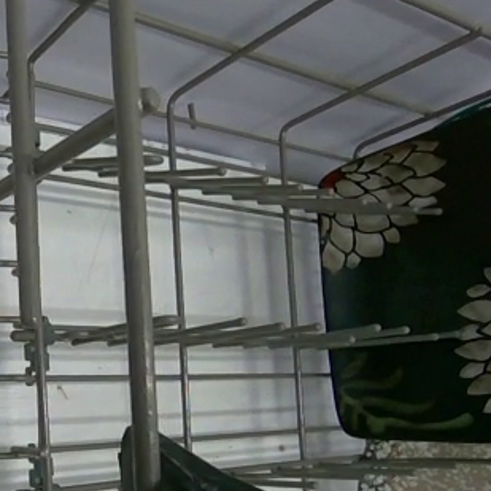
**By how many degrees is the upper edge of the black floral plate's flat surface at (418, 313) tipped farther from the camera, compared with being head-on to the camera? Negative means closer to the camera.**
5

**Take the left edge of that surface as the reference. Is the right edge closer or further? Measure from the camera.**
closer

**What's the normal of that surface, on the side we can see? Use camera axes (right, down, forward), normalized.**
(-0.56, -0.16, -0.81)

